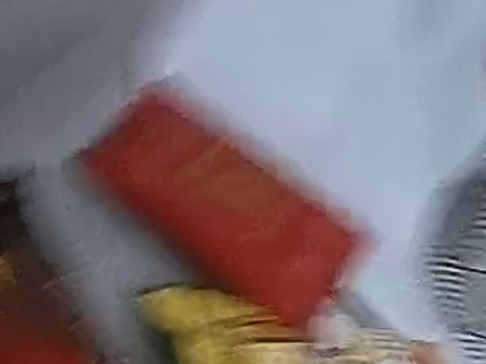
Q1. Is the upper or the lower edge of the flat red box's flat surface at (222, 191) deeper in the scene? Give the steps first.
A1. Normal (right, down, forward): [0.43, -0.61, -0.67]
Result: Upper

